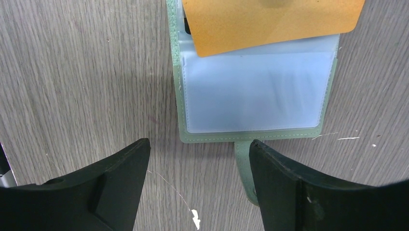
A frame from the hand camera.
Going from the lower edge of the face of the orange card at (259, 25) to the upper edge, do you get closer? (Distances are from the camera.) Yes.
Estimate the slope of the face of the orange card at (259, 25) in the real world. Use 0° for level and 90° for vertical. 12°.
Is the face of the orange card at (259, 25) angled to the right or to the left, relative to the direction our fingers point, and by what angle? To the right by 2°.
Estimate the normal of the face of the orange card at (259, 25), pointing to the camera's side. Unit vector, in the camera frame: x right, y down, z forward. x=0.04, y=0.60, z=-0.80
